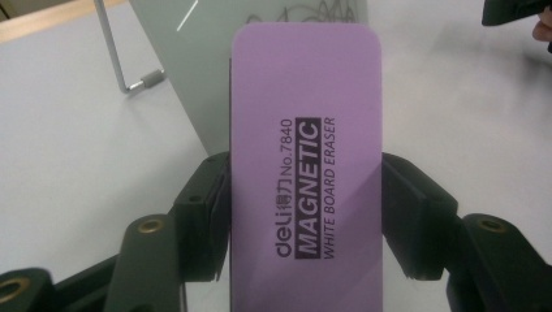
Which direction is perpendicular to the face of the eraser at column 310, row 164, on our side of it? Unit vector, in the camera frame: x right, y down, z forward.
(0.06, -0.05, -1.00)
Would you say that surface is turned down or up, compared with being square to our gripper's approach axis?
Up.
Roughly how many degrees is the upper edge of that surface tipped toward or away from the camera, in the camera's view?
Away from the camera by 1 degree.
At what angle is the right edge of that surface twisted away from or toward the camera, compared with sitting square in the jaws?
Away from the camera by 3 degrees.
